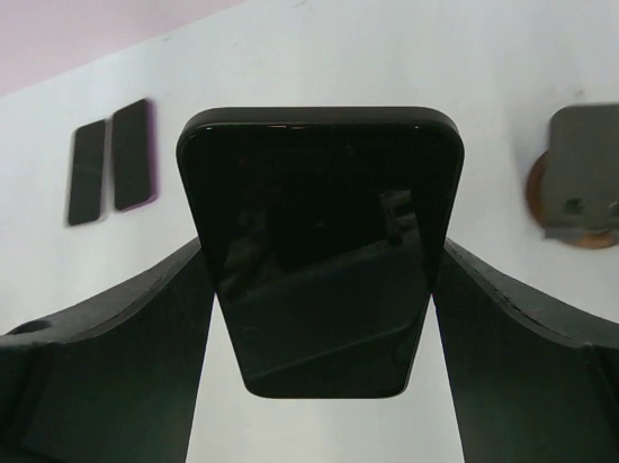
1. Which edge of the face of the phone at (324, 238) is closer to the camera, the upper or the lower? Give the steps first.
Normal (right, down, forward): x=-0.03, y=0.69, z=-0.73
Result: Upper
